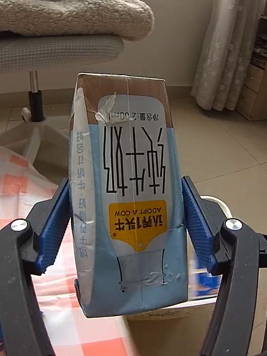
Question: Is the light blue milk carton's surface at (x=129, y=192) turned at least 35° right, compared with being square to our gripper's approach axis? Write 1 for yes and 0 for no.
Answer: 0

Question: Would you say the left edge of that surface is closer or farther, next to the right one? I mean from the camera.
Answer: closer

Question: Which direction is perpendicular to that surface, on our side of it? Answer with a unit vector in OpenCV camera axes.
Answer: x=0.26, y=-0.12, z=-0.96

